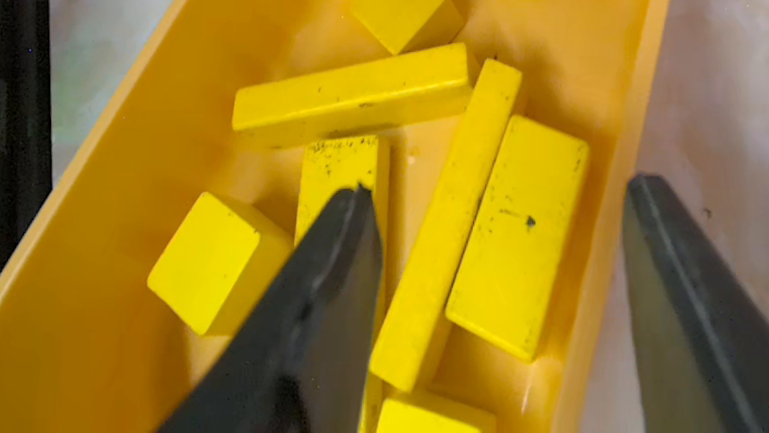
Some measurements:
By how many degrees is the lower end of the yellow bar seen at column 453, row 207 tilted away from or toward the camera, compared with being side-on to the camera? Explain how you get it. Ends: lower column 391, row 385; upper column 503, row 63
Axis, upper to lower (right, down, forward): (-0.40, 0.92, -0.01)
Result: Toward by 3 deg.
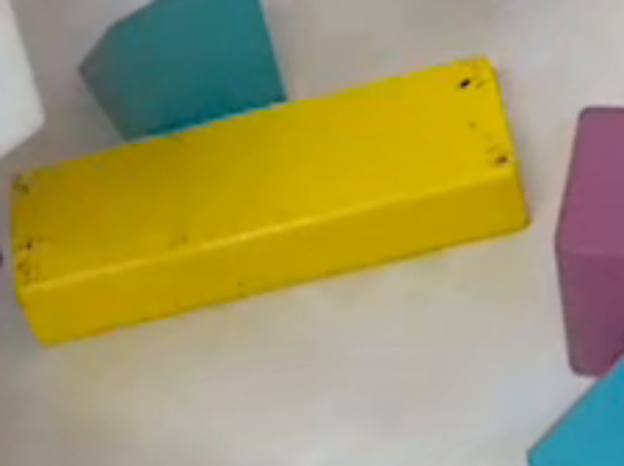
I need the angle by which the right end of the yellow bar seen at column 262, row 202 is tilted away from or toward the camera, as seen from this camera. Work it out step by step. Ends: right column 514, row 136; left column 10, row 269
Axis, left to right (right, down, forward): (0.97, -0.24, -0.02)
Result: Toward by 2 deg.
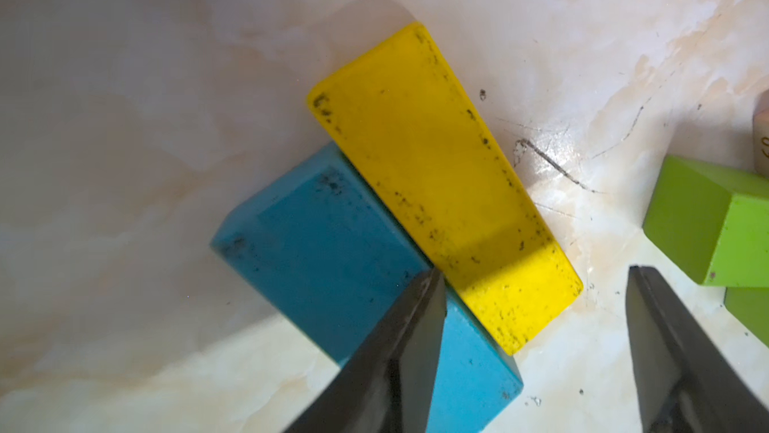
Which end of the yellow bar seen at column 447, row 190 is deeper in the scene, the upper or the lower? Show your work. Ends: lower column 545, row 331; upper column 356, row 59
Axis, upper to lower (right, down, forward): (0.59, 0.69, 0.42)
Result: Lower.
